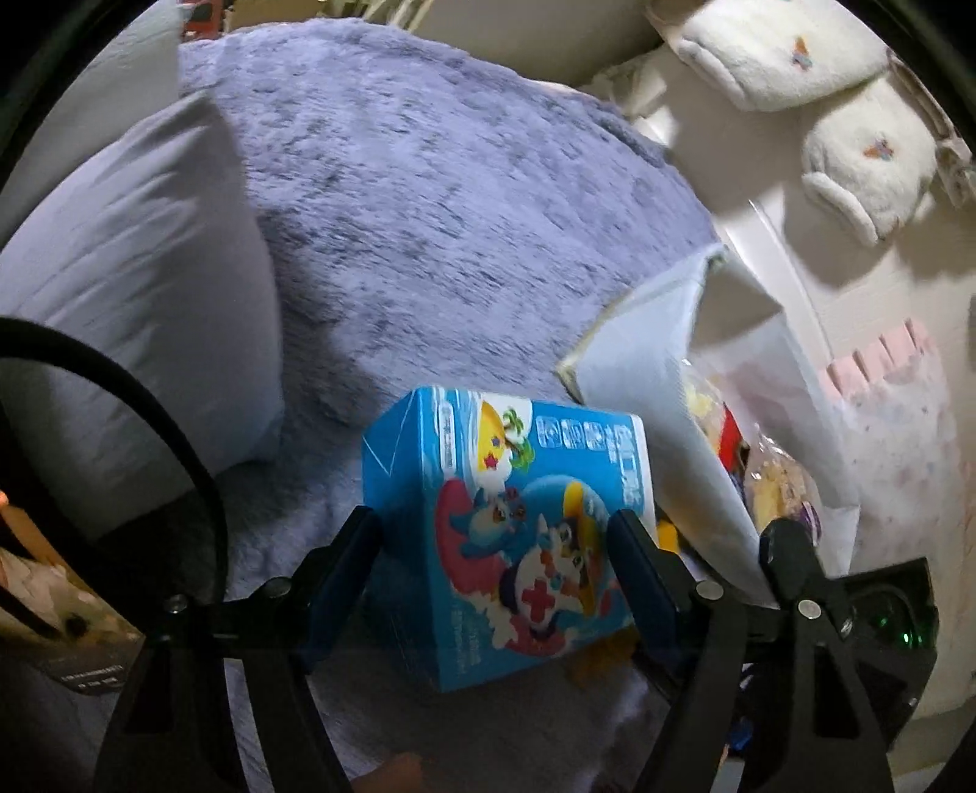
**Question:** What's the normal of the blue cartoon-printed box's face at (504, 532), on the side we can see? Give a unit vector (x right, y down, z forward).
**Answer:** x=0.49, y=-0.26, z=-0.83

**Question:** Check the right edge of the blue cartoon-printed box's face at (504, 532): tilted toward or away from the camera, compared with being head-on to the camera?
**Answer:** Away from the camera

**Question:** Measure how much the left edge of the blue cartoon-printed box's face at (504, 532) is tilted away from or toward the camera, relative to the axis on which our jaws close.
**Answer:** Toward the camera by 30°

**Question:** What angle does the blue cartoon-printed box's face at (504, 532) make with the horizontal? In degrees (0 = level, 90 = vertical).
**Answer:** 1°

